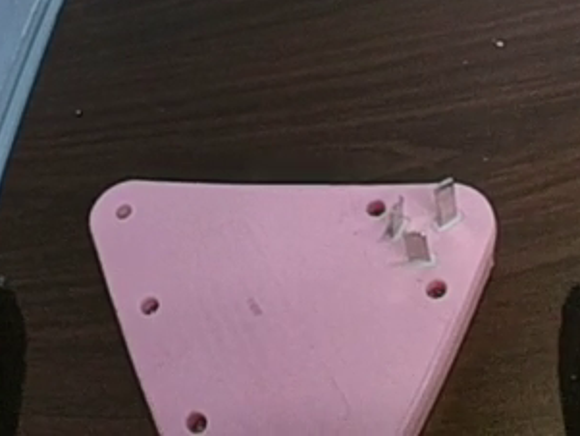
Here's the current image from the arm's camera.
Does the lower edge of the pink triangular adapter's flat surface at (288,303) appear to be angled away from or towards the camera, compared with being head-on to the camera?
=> Towards.
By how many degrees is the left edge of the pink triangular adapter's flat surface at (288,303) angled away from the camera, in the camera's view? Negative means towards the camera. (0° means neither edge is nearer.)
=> 14
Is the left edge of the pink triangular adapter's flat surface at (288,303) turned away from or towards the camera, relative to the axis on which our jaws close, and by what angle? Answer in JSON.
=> {"direction": "away", "degrees": 12}
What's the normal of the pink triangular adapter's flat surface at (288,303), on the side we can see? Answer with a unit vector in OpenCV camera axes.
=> x=-0.21, y=-0.52, z=-0.83
